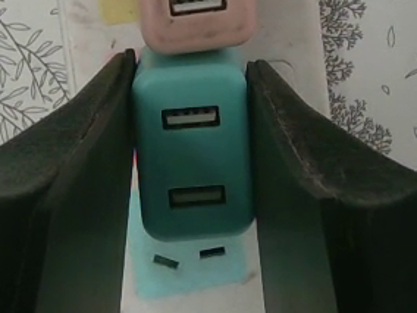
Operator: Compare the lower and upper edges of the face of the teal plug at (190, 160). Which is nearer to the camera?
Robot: Upper
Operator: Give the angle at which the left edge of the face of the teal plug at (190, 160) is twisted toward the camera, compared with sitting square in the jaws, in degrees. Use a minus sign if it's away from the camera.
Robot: 5
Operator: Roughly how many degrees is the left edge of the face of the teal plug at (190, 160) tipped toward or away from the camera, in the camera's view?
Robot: 4° toward
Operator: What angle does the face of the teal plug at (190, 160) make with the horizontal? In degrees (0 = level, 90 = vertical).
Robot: 2°
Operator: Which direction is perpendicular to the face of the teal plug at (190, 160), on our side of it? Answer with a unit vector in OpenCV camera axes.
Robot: x=0.09, y=0.31, z=-0.95
